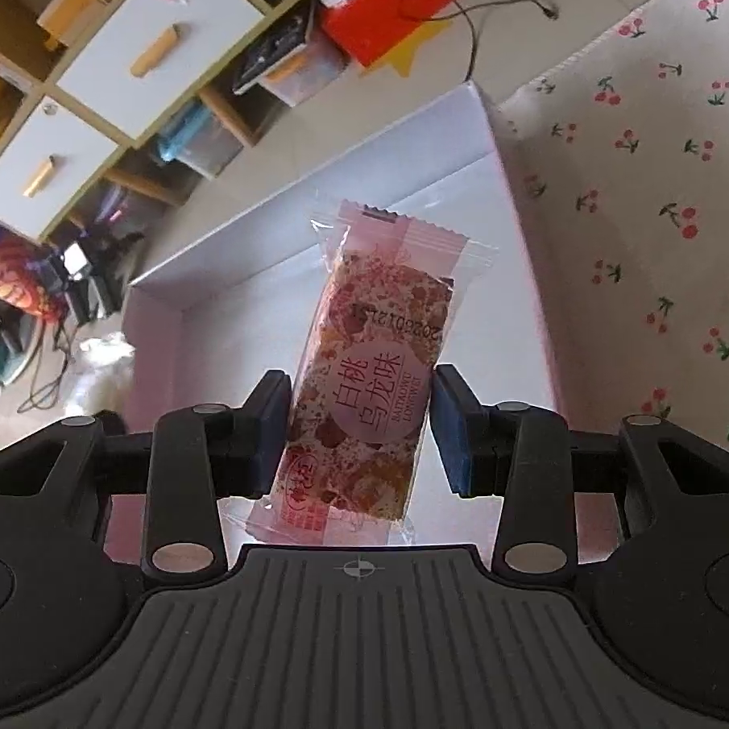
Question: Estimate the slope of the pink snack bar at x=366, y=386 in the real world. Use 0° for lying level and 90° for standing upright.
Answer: 2 degrees

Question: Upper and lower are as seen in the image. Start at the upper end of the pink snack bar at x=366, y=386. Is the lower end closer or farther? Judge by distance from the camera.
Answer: closer

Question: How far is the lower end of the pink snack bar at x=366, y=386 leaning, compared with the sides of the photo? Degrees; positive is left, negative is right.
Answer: 13

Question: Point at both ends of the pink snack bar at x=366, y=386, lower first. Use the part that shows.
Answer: x=325, y=553 and x=406, y=217

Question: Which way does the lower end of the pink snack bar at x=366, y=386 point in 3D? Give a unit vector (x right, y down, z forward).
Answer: x=-0.23, y=0.96, z=-0.17

